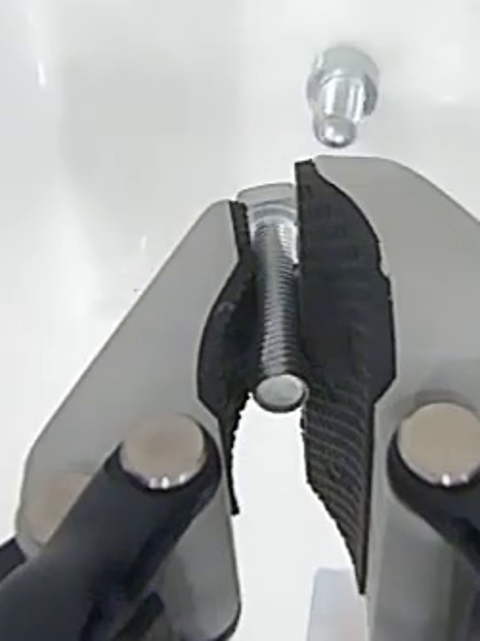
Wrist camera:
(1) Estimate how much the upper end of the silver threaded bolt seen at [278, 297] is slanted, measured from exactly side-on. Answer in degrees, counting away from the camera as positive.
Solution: 10
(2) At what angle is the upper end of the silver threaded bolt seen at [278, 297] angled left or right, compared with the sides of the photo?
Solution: Left by 4°
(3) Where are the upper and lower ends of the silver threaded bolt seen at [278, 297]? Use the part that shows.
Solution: [271, 184] and [285, 412]
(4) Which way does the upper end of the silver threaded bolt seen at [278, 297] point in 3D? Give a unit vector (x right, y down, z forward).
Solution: [-0.06, -0.99, 0.16]
